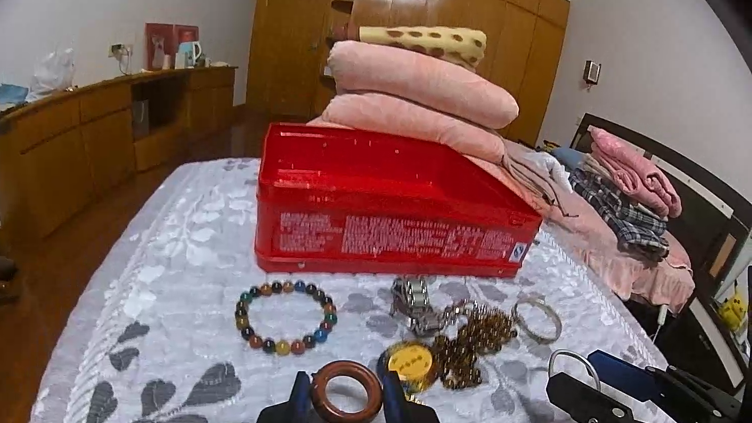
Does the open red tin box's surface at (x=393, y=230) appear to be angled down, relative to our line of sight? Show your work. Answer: Normal (right, down, forward): x=0.25, y=0.44, z=-0.86
Result: yes
